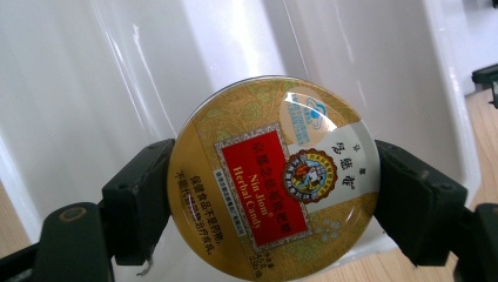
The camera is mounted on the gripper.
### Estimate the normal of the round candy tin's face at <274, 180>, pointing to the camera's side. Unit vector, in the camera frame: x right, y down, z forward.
[0.03, 0.16, -0.99]

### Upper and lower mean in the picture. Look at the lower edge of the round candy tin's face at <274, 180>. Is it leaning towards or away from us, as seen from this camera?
Away.

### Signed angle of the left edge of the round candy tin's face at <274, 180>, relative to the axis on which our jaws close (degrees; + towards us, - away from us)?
1

